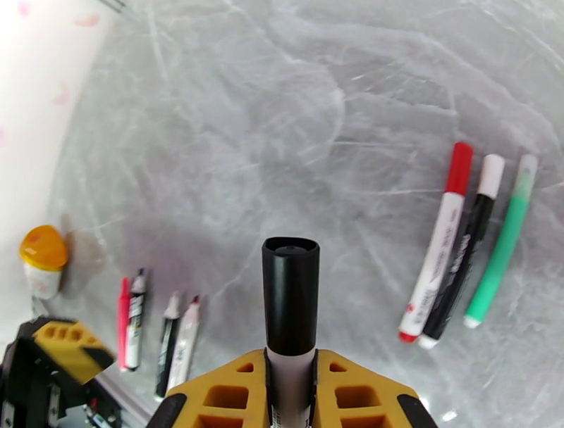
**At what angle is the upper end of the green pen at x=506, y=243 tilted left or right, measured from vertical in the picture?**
20 deg right

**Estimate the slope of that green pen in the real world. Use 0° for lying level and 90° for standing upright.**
1 deg

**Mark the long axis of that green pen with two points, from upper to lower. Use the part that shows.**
x=531, y=155 and x=467, y=327

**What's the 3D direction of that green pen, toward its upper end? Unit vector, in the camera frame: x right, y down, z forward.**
(0.43, -0.90, -0.05)

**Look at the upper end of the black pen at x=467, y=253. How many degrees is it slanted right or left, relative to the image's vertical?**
22 deg right

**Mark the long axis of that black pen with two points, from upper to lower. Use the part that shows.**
x=497, y=155 and x=421, y=346

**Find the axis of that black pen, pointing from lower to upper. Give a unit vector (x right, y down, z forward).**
(0.40, -0.92, -0.05)

